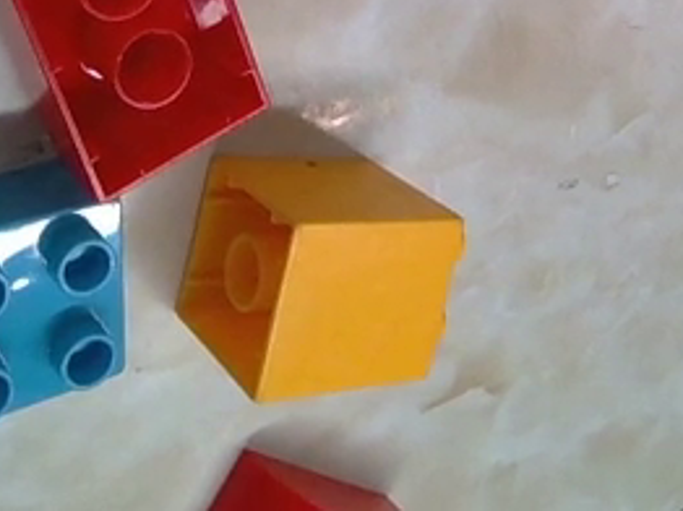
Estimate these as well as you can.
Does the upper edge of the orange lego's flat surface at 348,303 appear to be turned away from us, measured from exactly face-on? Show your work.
Normal (right, down, forward): [0.54, 0.42, -0.73]
Result: no
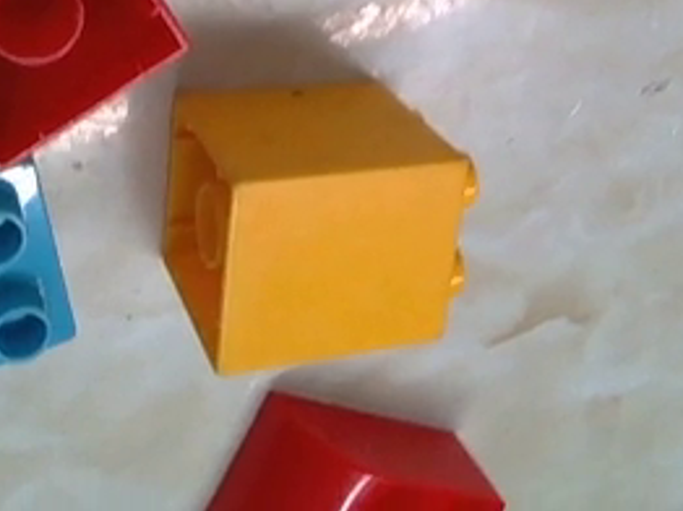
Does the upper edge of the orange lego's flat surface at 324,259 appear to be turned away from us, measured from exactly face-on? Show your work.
Normal (right, down, forward): [0.39, 0.52, -0.76]
Result: no
